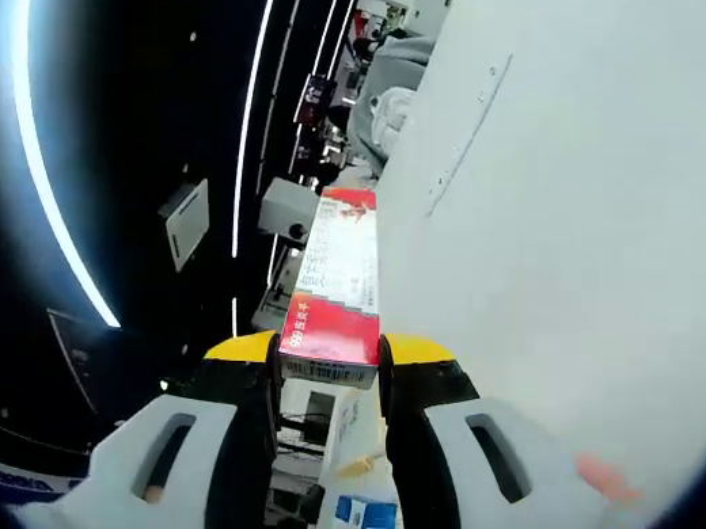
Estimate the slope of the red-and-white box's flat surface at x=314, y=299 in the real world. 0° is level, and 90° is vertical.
79°

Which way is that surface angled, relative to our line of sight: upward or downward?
upward

